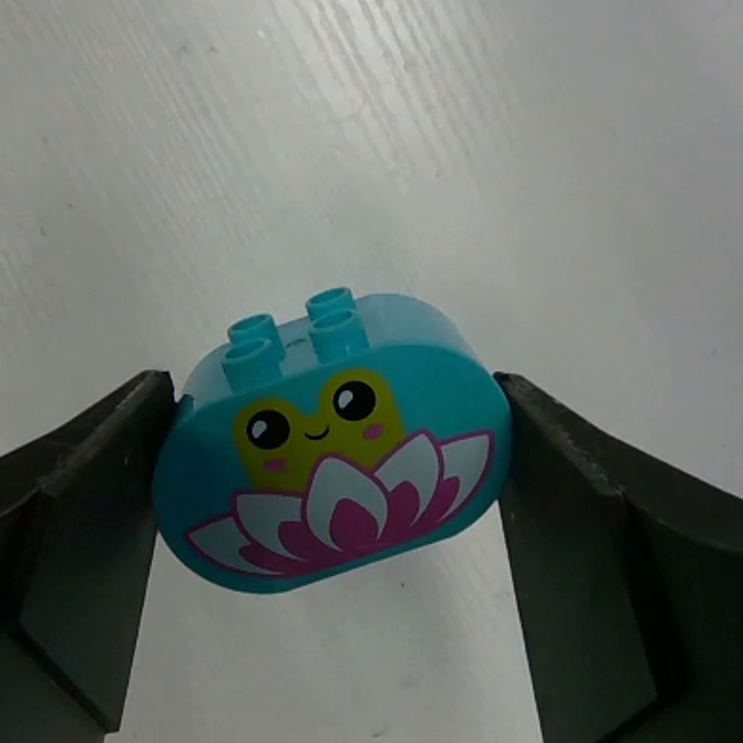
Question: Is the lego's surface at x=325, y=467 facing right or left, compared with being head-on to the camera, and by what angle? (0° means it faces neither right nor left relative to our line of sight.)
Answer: 4° right

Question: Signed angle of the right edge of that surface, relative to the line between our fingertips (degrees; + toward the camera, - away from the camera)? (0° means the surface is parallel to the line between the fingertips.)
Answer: -5

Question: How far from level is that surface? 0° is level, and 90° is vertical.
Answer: 11°

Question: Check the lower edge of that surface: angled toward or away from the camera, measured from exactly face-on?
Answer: away from the camera

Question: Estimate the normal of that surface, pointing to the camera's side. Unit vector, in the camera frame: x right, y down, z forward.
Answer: (0.12, 0.35, -0.93)

